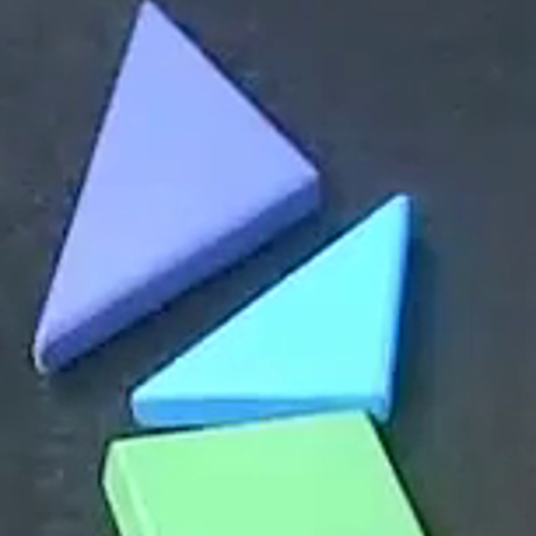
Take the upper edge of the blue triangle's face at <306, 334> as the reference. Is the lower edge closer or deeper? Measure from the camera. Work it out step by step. Normal (right, down, forward): x=-0.12, y=-0.63, z=-0.77
Result: closer
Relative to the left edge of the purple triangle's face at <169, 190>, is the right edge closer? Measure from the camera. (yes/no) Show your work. Normal (right, down, forward): x=-0.09, y=-0.66, z=-0.74
Result: yes
